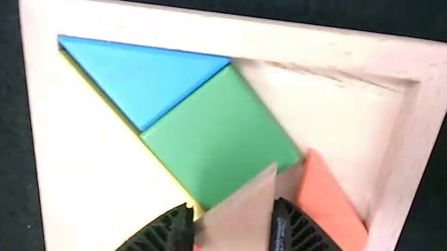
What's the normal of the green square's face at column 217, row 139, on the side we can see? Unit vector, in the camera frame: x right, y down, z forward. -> (-0.07, 0.29, -0.96)
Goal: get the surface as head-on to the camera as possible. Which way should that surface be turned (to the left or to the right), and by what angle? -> Turn it to the right by 5 degrees.
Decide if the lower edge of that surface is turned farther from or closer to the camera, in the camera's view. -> Farther from the camera.
